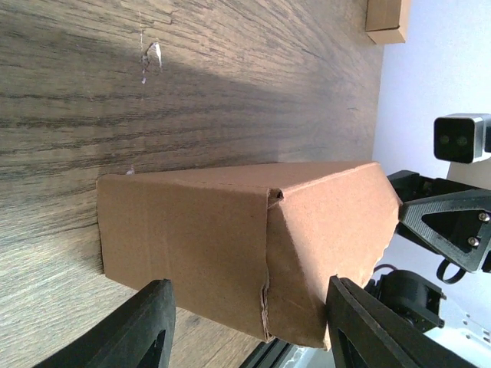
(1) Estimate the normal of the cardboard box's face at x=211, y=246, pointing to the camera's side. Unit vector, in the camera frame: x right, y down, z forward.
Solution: (-0.53, 0.10, -0.84)
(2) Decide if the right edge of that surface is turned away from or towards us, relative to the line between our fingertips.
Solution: towards
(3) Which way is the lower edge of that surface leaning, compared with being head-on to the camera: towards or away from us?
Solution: away
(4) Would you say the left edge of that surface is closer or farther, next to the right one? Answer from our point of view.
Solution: farther
